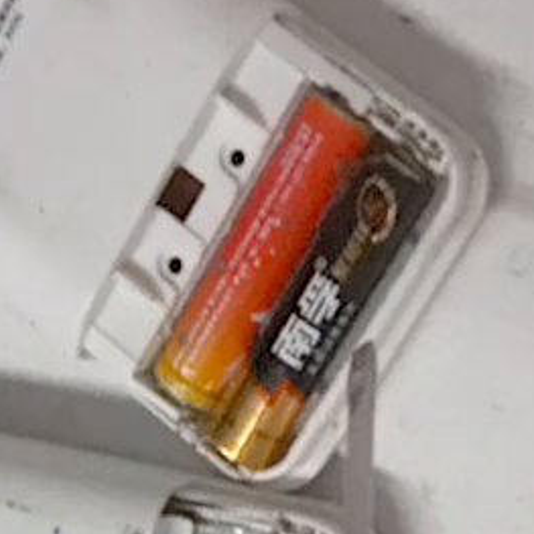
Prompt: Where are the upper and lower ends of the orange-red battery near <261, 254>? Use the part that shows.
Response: <341, 103> and <181, 405>

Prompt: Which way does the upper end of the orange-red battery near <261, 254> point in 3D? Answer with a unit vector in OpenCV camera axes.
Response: (0.49, -0.86, -0.16)

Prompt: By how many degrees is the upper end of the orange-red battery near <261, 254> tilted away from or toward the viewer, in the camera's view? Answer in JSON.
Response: {"direction": "toward", "degrees": 9}

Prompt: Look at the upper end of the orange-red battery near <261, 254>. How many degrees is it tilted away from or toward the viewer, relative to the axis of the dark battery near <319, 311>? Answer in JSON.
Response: {"direction": "away", "degrees": 2}

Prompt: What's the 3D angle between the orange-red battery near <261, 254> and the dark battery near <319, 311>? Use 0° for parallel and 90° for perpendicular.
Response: 2°

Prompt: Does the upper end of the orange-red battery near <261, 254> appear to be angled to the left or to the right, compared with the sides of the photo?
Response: right

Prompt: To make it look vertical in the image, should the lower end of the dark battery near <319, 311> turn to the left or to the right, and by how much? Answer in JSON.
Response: {"turn": "right", "degrees": 29}

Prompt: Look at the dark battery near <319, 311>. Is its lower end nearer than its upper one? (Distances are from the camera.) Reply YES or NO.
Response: NO

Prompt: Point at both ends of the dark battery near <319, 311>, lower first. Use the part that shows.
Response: <231, 468> and <407, 155>

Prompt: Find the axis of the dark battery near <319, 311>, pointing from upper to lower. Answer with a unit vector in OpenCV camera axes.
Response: (-0.50, 0.85, 0.19)

